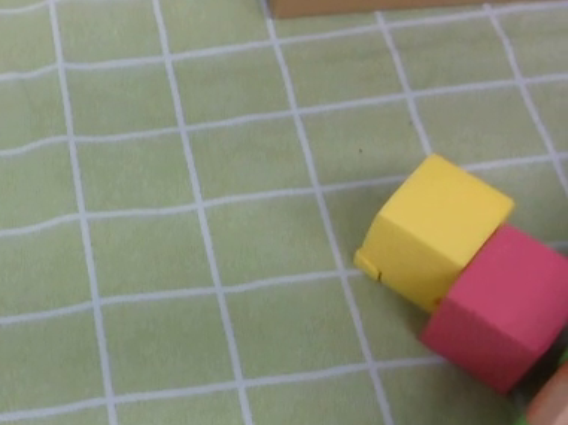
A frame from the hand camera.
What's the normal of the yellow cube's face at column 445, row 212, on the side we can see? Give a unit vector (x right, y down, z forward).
[0.10, -0.55, -0.83]
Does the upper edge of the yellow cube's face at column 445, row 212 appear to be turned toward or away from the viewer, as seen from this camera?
Away
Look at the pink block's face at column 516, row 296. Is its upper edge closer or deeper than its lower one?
Deeper
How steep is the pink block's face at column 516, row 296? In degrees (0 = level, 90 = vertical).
3°
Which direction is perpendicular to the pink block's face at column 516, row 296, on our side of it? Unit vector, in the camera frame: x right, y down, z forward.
[0.08, -0.55, -0.83]
